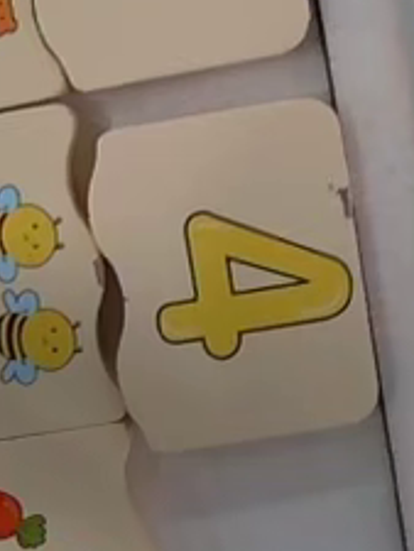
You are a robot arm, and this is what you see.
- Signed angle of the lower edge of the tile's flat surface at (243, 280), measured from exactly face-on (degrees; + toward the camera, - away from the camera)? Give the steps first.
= Normal (right, down, forward): (0.03, 0.13, -0.99)
Result: -8
